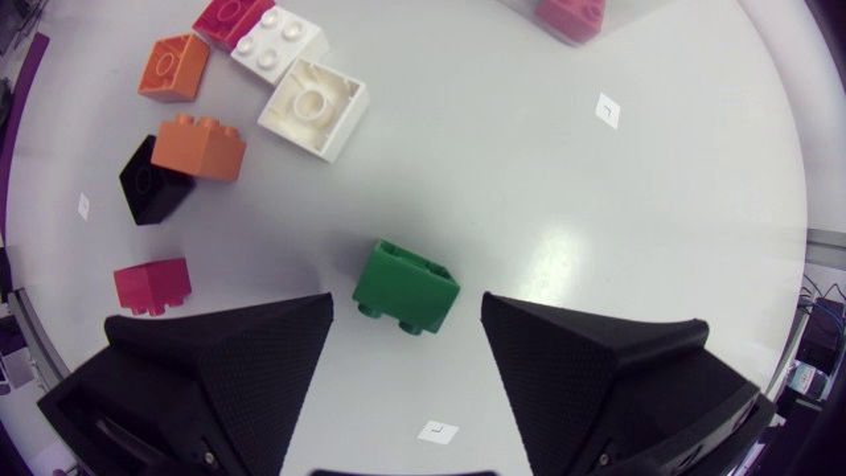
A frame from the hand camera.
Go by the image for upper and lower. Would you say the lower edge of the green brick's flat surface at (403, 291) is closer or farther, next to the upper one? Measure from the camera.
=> Farther.
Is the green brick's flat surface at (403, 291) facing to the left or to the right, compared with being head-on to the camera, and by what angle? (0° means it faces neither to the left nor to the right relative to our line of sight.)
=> 0 deg.
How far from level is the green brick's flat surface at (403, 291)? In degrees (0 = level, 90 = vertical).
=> 3 deg.
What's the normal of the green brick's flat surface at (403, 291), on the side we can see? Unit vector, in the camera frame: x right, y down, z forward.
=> x=0.06, y=0.16, z=-0.99
